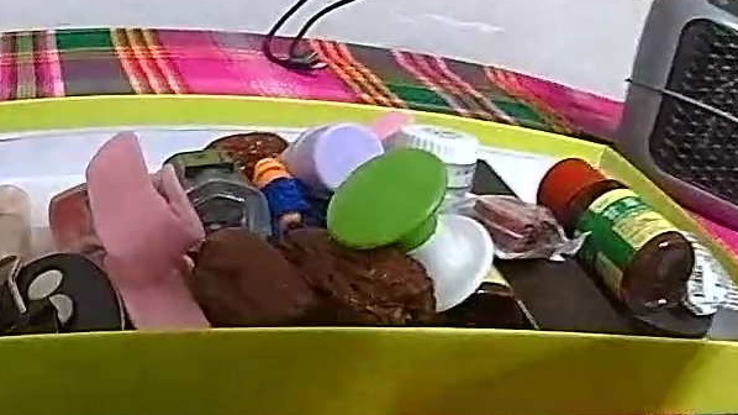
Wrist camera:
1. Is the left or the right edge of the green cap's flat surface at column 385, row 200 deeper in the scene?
left
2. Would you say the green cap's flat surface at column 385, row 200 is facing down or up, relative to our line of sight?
up
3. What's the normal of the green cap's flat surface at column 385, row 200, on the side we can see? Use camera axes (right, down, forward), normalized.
x=-0.43, y=-0.63, z=-0.65
